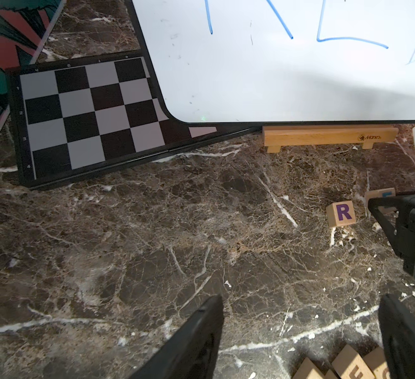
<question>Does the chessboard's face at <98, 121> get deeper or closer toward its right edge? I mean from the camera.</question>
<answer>Closer.</answer>
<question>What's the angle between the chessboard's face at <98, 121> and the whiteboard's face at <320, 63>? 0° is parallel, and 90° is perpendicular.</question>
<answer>64 deg.</answer>
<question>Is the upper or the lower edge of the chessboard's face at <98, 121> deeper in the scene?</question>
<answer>Upper.</answer>
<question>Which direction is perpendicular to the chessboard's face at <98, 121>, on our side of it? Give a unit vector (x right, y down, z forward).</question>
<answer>(-0.18, -0.26, -0.95)</answer>
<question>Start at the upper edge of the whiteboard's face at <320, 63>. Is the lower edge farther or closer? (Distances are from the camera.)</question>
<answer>Farther.</answer>
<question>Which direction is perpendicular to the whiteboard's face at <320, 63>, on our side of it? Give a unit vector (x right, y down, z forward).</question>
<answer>(-0.05, 0.75, -0.66)</answer>
